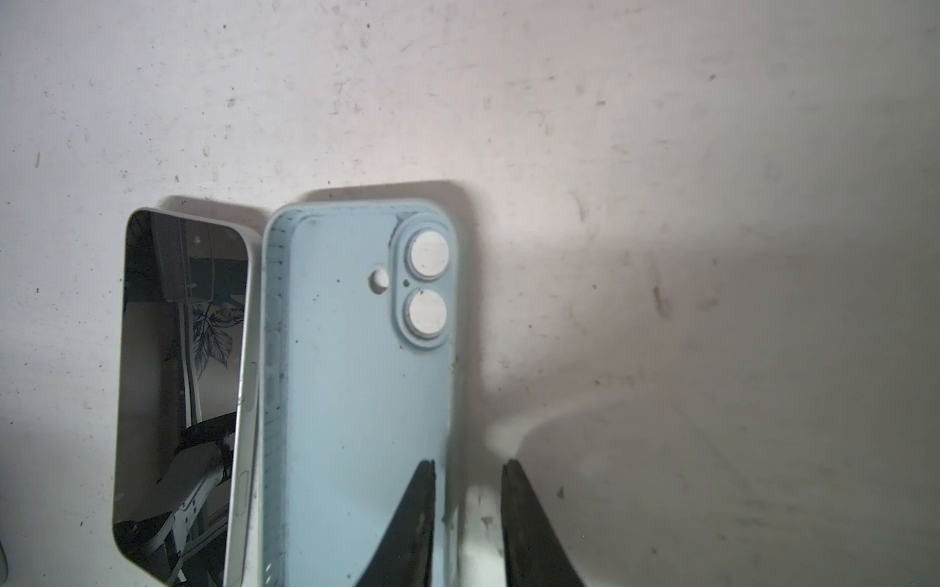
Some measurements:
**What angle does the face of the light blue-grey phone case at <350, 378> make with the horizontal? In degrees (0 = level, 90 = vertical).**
1°.

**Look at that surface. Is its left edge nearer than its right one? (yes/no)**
No.

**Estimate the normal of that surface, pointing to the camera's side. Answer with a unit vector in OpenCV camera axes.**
(-0.28, 0.04, -0.96)

